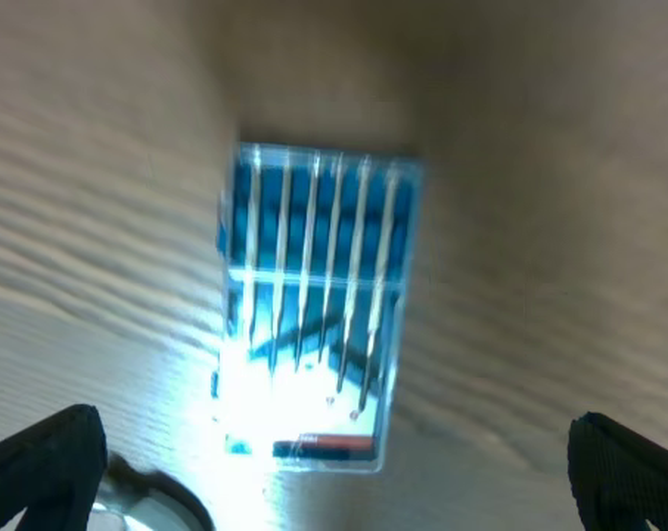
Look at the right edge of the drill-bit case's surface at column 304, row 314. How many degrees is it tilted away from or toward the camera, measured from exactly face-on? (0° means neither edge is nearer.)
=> Toward the camera by 3 degrees.
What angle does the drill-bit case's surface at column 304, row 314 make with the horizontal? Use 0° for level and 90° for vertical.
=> 3 degrees.
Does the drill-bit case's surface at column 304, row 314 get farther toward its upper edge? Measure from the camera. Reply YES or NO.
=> NO
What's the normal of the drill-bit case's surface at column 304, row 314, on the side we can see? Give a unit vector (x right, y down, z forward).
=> (0.00, 0.29, -0.96)
